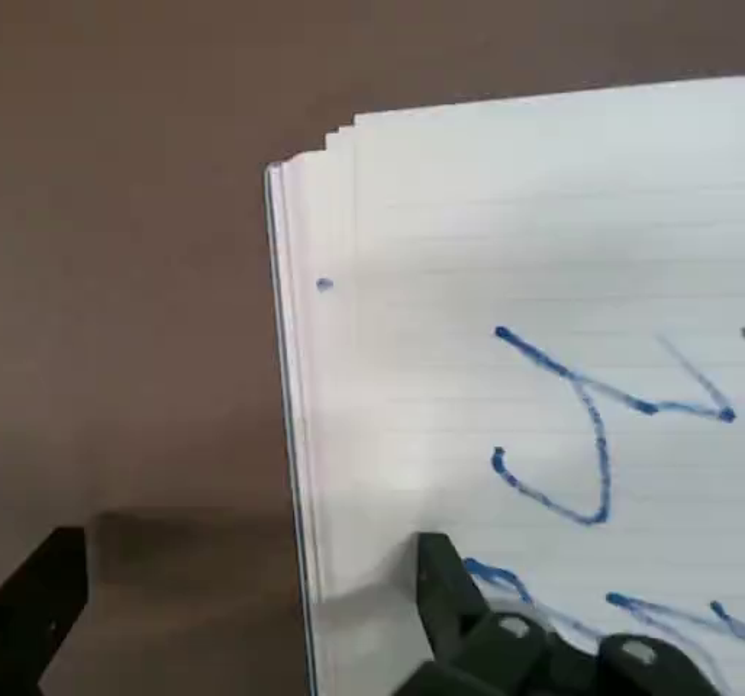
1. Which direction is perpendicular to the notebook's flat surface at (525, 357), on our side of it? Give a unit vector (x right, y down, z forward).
(0.04, 0.03, -1.00)
